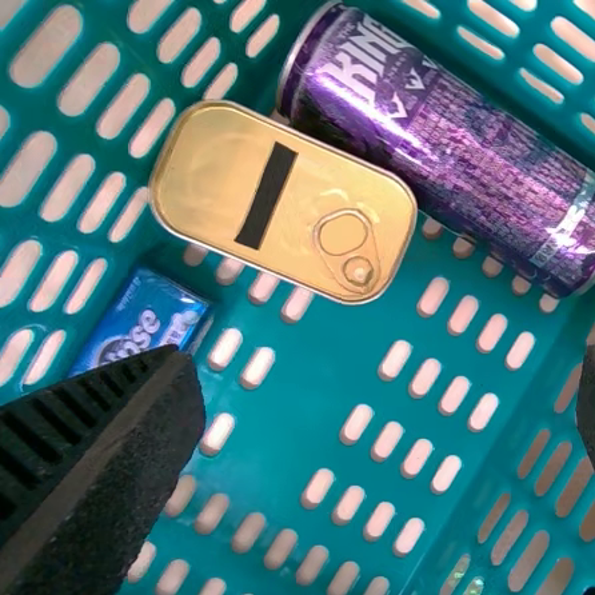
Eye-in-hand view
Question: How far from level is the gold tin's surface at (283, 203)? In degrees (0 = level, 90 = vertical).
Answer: 2 degrees

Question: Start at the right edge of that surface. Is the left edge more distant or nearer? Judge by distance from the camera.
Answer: more distant

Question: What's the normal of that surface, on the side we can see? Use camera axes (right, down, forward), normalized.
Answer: (-0.12, 0.03, -0.99)

